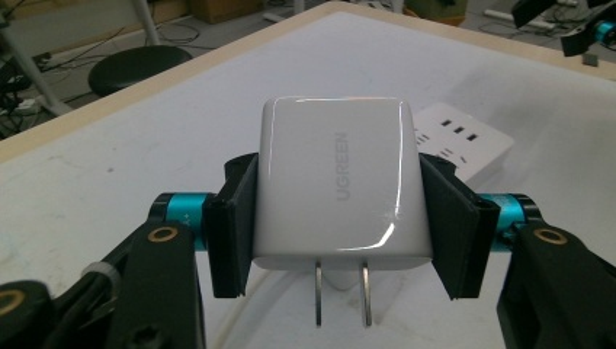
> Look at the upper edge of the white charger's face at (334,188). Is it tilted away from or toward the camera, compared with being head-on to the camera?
away from the camera
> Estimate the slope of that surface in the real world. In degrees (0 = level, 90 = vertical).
22 deg
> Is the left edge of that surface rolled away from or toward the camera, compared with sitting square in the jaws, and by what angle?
0 deg
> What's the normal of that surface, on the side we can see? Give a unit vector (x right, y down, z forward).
x=-0.01, y=-0.42, z=-0.91
